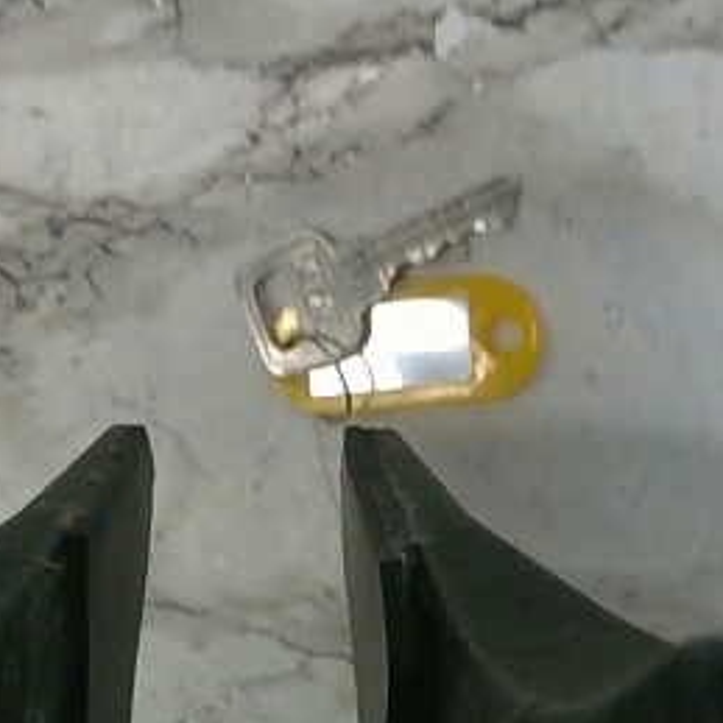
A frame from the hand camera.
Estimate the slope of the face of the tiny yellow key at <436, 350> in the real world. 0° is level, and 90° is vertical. 0 degrees
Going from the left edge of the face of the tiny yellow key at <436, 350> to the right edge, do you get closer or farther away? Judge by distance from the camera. closer
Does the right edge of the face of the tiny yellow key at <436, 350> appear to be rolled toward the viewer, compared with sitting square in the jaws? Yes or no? yes
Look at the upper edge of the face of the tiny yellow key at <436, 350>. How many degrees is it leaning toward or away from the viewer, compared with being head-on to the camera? 7 degrees toward
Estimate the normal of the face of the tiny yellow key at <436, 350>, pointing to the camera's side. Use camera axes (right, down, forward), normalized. x=-0.27, y=0.13, z=-0.95
